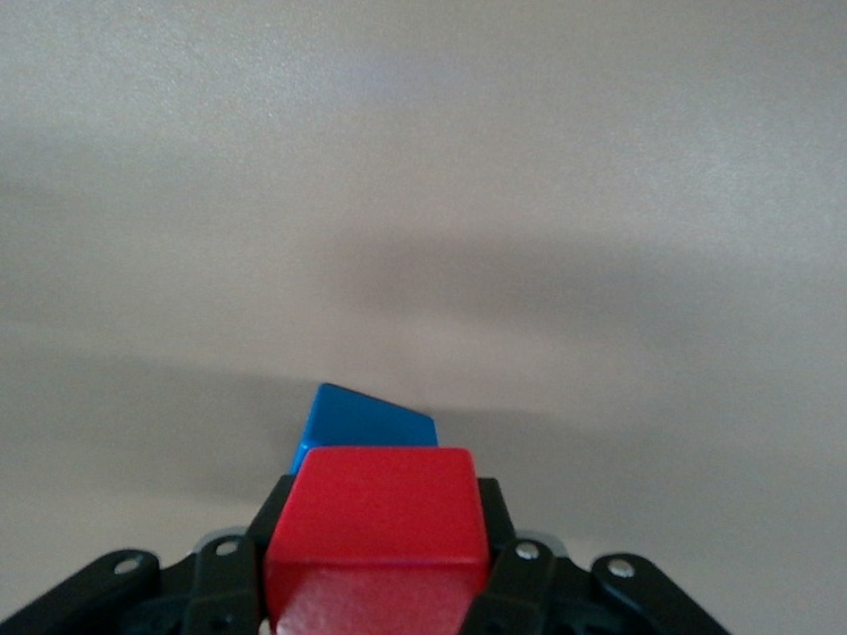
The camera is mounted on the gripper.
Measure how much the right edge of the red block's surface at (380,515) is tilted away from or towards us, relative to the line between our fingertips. Away from us by 2 degrees.
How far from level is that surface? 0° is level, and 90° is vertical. 85 degrees.
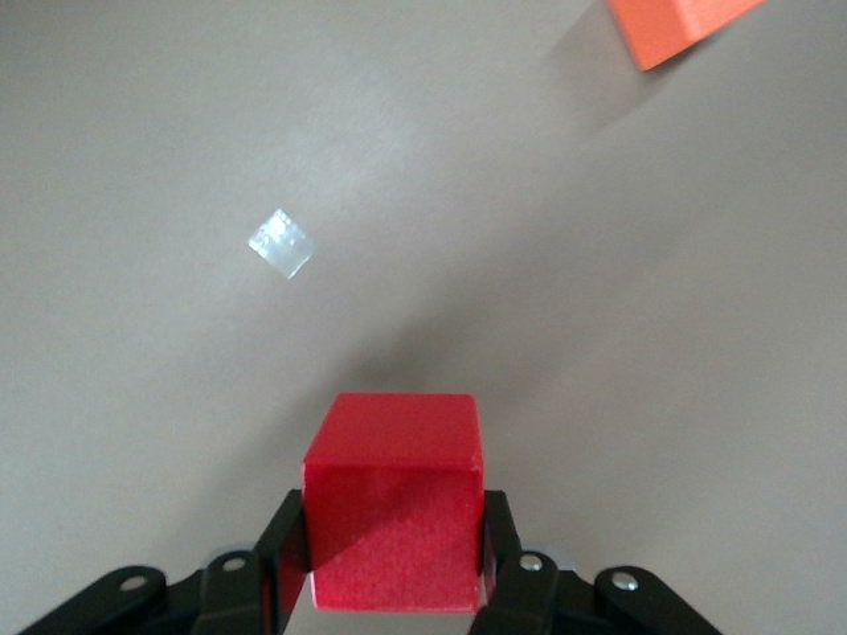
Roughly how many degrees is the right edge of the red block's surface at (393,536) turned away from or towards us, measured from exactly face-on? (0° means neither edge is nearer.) Towards us by 6 degrees.
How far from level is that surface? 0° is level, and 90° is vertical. 10 degrees.
